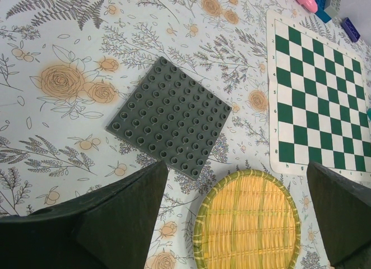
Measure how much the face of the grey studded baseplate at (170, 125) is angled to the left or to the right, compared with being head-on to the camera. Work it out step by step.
Normal (right, down, forward): [0.35, -0.22, -0.91]
Result: Right by 18 degrees
